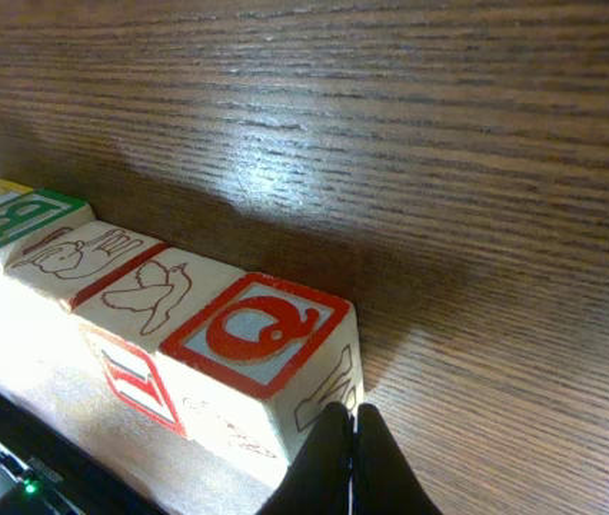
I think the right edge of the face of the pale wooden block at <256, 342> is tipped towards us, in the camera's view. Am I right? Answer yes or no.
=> Yes.
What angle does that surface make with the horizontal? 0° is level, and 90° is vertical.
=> 89°.
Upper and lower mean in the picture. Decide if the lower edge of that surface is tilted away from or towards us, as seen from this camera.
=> Towards.
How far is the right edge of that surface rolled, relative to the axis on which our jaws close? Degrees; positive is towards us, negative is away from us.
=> 4
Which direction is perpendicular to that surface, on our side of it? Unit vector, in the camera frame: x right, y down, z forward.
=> (-0.13, -0.80, -0.58)
